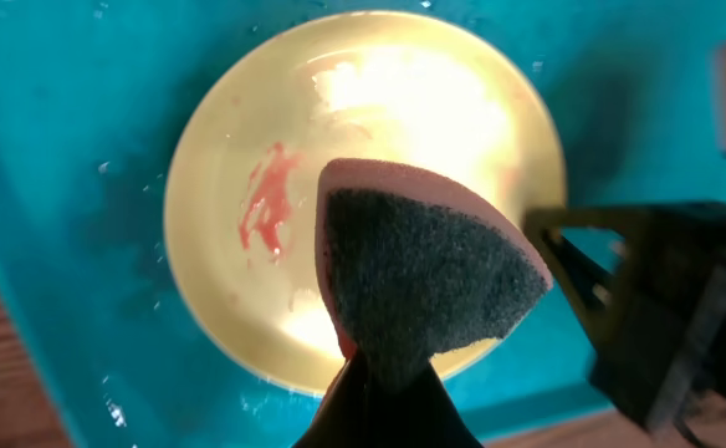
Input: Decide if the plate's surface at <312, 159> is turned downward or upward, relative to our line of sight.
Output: Down
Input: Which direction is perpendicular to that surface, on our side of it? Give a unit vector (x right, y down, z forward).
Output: [0.14, 0.31, -0.94]
